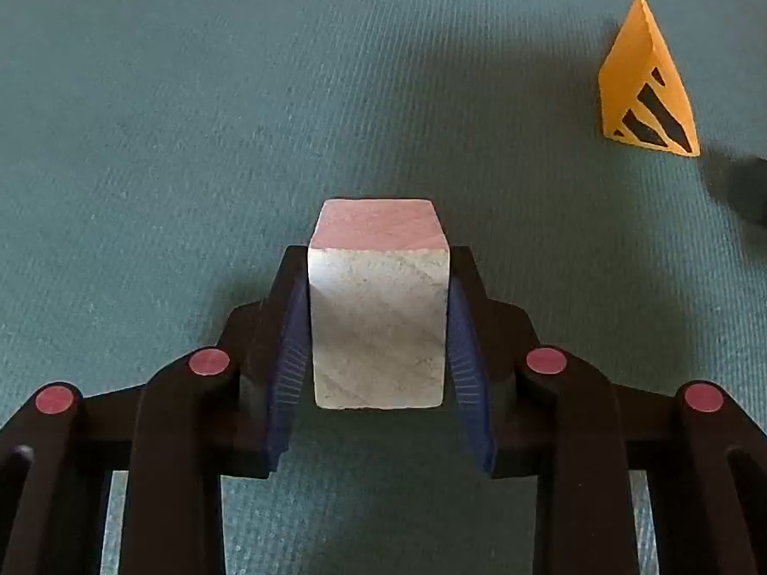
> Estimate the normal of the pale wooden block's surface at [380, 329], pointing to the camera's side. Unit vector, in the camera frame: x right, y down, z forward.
x=0.04, y=0.39, z=-0.92
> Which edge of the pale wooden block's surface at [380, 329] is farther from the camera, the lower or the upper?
The lower edge
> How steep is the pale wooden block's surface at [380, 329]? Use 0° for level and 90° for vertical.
43 deg
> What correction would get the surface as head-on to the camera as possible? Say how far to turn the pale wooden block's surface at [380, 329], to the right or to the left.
Turn it to the left by 2 deg
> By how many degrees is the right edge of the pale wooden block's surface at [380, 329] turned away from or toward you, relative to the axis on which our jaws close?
Away from me by 2 deg
